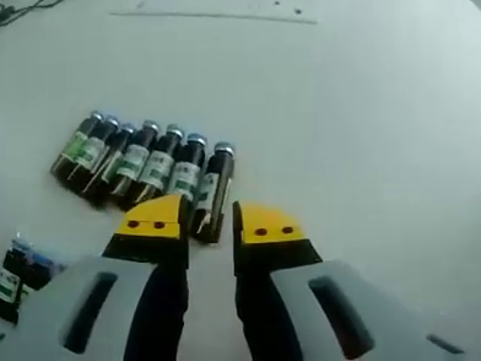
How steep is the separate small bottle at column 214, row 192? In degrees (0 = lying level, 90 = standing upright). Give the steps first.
Ends: upper column 225, row 142; lower column 202, row 242
Axis, lower to upper (right, down, forward): (0.15, -0.91, 0.39)
Up: (0.00, -0.40, -0.92)
Result: 0 degrees
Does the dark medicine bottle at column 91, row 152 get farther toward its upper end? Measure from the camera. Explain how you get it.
Ends: upper column 112, row 116; lower column 72, row 190
Axis, lower to upper (right, down, forward): (0.19, -0.90, 0.39)
Result: yes
